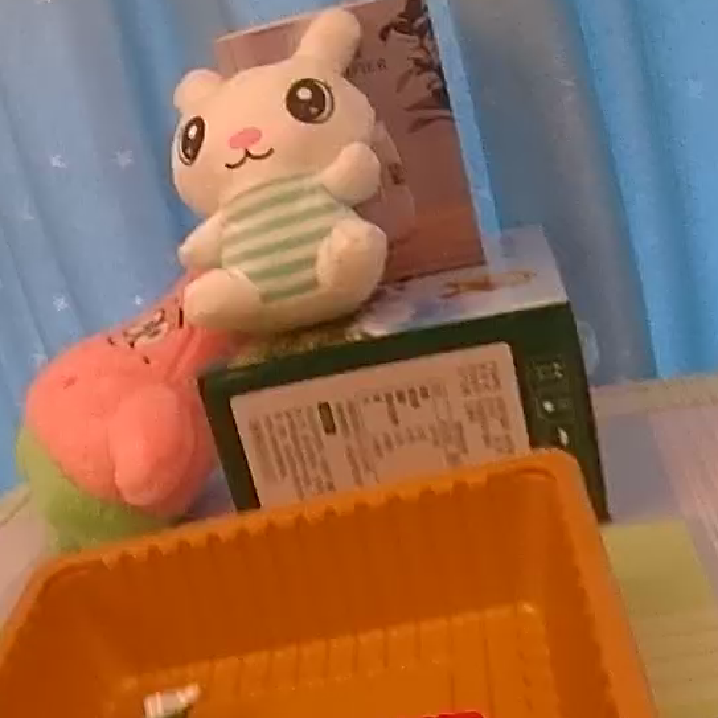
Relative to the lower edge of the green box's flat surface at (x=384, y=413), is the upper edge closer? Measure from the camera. Yes.
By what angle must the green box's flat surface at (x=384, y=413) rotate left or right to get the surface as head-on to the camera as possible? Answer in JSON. {"turn": "right", "degrees": 7}
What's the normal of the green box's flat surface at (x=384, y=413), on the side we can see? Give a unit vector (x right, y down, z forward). (-0.14, 0.23, -0.96)
